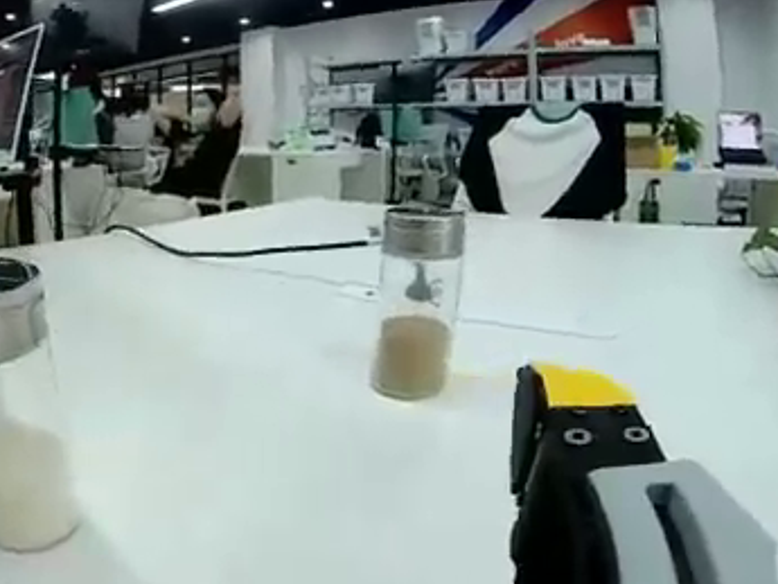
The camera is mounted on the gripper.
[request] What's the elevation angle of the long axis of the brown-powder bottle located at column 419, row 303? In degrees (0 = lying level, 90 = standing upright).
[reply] 88 degrees.
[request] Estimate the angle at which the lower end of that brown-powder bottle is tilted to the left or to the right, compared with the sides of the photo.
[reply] To the left by 8 degrees.
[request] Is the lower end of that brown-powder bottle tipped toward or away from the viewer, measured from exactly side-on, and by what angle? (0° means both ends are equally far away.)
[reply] Away from the viewer by 20 degrees.
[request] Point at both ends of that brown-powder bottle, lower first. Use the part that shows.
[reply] column 404, row 399 and column 430, row 206
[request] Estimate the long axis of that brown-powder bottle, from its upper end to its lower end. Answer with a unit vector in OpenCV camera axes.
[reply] [-0.09, 0.95, 0.31]
